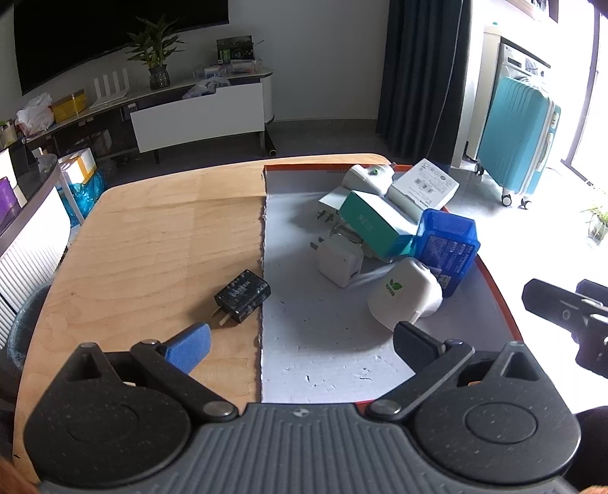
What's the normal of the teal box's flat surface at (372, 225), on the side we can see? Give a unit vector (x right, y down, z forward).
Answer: [-0.67, 0.06, -0.74]
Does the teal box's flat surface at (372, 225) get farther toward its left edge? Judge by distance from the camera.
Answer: Yes
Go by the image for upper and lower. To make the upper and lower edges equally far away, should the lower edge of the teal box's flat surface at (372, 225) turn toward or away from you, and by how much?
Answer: 0 deg
